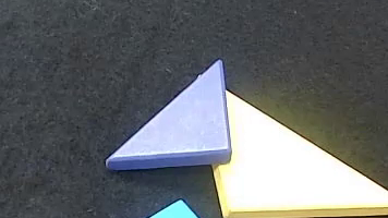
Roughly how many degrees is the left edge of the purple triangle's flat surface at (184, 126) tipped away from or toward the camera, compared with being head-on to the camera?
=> 1 degree toward.
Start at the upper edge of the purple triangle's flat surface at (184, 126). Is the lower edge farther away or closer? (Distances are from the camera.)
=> Closer.
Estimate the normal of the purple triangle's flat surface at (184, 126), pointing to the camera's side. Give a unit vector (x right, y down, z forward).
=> [0.03, -0.59, -0.81]
